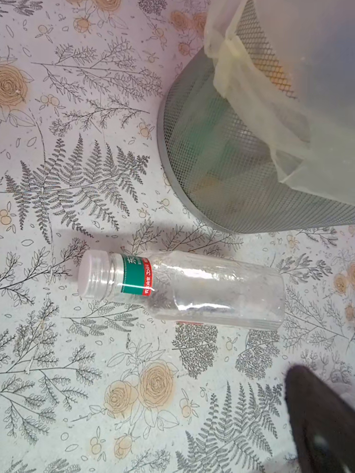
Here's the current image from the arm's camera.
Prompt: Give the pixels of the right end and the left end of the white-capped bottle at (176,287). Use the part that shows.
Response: (284,309) and (78,268)

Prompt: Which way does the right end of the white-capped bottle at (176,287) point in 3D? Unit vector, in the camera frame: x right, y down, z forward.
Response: [0.93, 0.19, 0.30]

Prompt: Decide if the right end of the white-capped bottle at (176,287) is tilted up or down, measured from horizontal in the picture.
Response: Down.

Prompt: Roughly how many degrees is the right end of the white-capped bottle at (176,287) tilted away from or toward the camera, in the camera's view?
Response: 21 degrees away.

